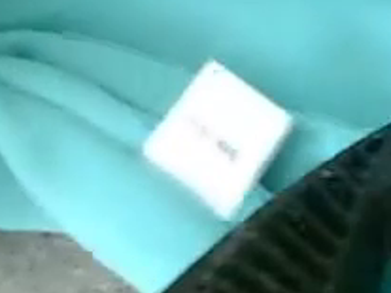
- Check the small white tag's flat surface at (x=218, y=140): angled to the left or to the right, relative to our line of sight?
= Left.
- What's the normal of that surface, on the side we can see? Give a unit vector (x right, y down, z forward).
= (-0.25, 0.03, -0.97)
